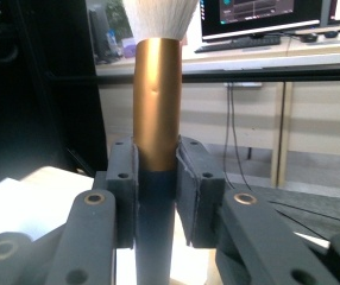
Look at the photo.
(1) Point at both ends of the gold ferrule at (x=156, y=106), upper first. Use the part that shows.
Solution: (x=158, y=38) and (x=154, y=169)
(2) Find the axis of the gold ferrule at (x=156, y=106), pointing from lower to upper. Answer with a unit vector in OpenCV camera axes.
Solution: x=0.04, y=-0.99, z=-0.13
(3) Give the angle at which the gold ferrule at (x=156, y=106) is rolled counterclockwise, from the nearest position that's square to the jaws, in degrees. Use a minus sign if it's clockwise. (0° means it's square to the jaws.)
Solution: -1
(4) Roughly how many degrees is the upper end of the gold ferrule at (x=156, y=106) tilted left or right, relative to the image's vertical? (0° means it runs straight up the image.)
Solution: Right by 2 degrees
